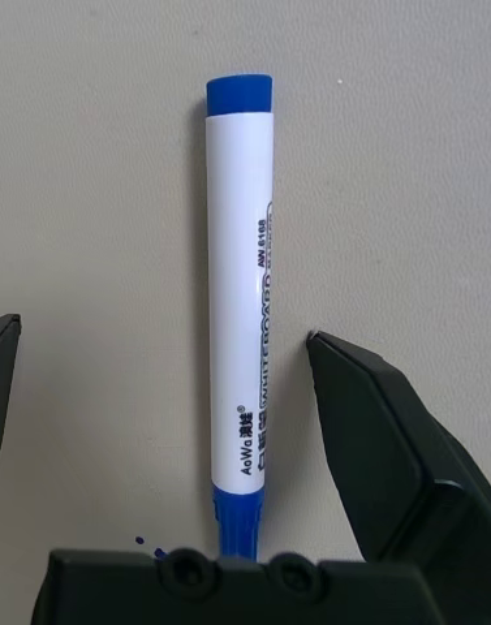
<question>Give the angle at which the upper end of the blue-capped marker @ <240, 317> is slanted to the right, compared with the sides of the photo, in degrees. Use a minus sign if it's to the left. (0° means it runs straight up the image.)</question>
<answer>0</answer>
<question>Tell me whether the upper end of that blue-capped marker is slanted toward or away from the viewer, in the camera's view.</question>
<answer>toward</answer>
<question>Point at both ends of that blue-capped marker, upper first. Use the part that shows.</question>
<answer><241, 75> and <237, 559></answer>
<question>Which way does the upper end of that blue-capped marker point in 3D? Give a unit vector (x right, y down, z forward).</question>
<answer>(0.01, -0.96, -0.27)</answer>
